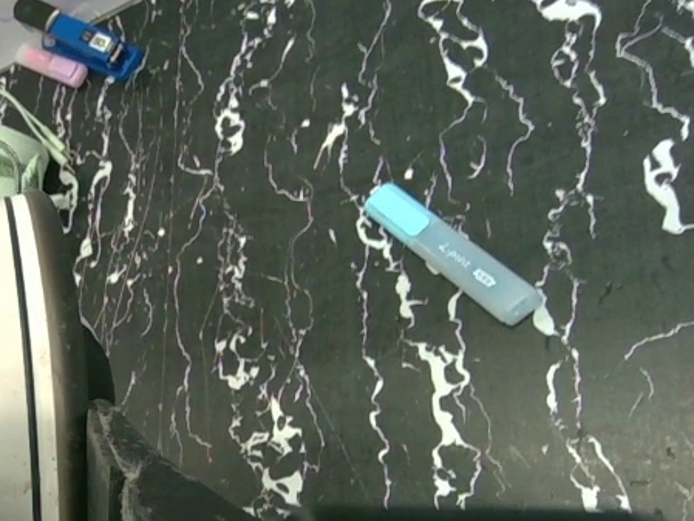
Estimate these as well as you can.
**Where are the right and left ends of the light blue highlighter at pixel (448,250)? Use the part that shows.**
(530,313) and (372,193)

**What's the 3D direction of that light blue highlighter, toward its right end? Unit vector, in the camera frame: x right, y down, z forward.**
(0.66, 0.61, -0.44)

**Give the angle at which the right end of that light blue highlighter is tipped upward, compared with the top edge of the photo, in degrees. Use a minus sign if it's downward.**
-37

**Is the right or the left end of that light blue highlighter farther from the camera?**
The left end.

